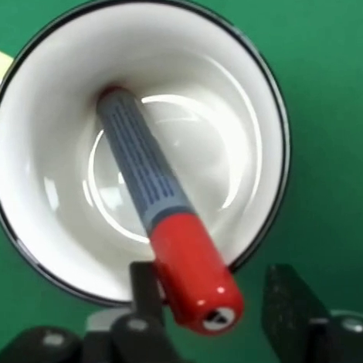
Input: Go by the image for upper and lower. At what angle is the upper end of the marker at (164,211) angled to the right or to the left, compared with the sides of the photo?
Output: 26 degrees left
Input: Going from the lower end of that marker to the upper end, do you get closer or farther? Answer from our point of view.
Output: farther
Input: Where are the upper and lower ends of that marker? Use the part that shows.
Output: (106,89) and (222,333)
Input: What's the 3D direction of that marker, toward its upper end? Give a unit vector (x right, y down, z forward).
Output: (-0.32, -0.59, 0.74)
